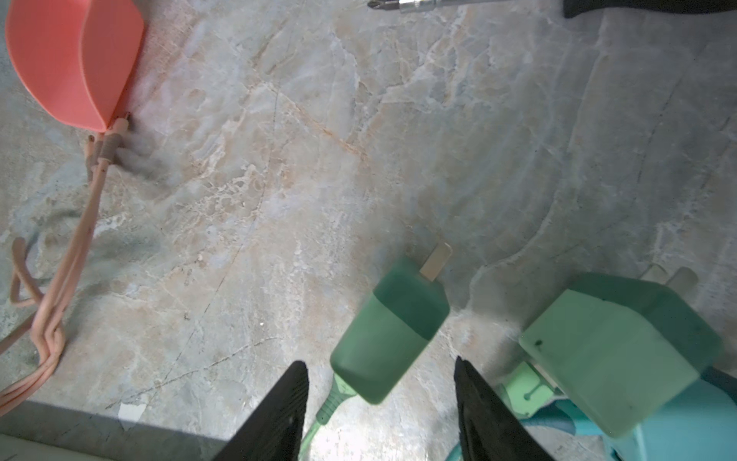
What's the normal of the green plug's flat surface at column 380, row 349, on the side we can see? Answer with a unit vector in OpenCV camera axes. [-0.23, 0.05, -0.97]
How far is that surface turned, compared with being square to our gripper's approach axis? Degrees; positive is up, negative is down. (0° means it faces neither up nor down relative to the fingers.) 24
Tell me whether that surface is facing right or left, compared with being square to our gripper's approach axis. Left.
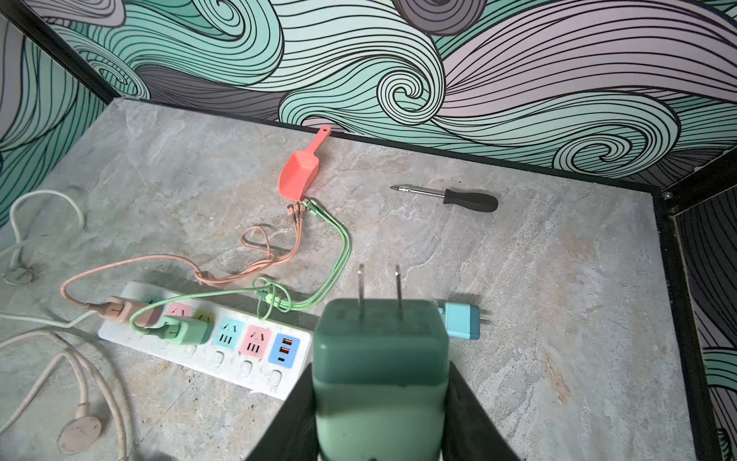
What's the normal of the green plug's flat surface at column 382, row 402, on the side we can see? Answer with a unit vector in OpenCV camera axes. [-0.05, 0.19, -0.98]
